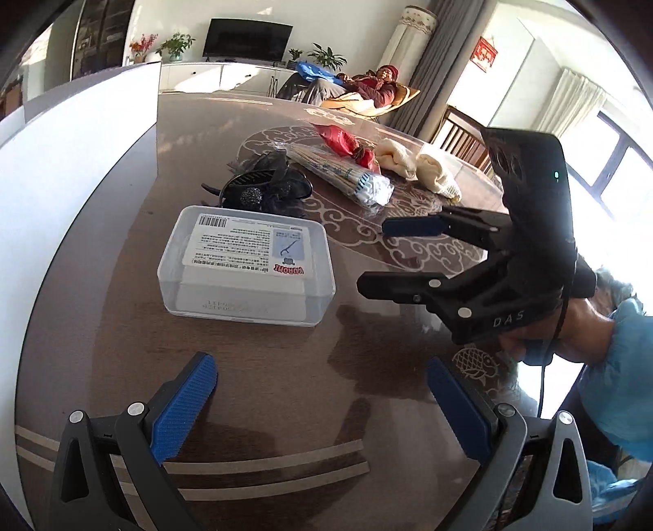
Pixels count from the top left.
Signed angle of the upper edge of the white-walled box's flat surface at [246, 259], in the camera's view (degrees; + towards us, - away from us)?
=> -39
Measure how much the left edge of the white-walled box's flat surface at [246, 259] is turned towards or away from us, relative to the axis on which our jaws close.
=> 16 degrees towards
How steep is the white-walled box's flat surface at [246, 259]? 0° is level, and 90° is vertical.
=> 3 degrees
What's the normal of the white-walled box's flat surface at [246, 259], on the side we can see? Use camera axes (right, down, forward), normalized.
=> [0.30, -0.61, -0.73]
